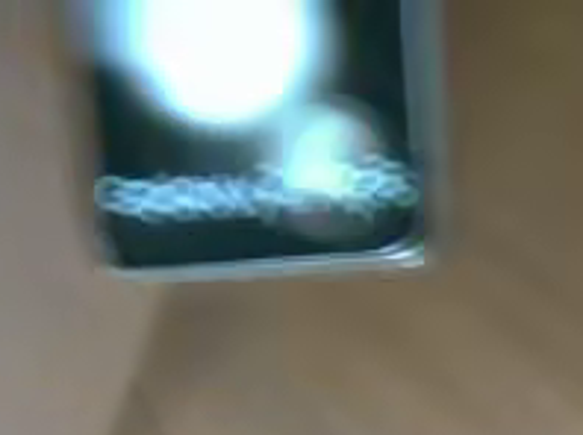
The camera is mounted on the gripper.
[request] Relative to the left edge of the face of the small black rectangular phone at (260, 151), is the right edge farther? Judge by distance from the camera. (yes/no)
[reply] No.
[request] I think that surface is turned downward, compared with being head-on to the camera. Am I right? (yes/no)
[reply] No.
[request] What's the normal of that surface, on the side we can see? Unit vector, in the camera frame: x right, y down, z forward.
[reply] x=-0.44, y=-0.20, z=-0.88
